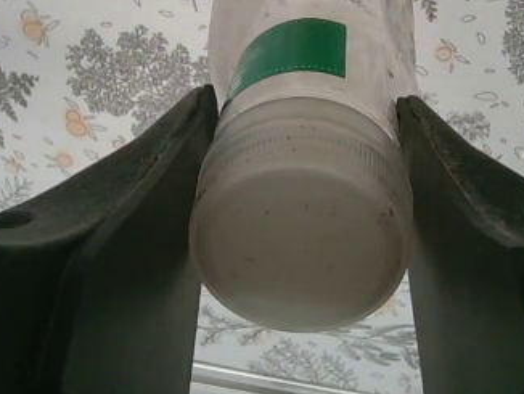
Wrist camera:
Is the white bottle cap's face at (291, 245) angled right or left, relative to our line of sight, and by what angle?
4 degrees left
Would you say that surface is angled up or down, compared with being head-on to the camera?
down
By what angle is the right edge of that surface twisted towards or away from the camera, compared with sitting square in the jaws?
1 degree towards
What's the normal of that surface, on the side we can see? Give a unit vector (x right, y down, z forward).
(-0.10, 0.56, -0.82)
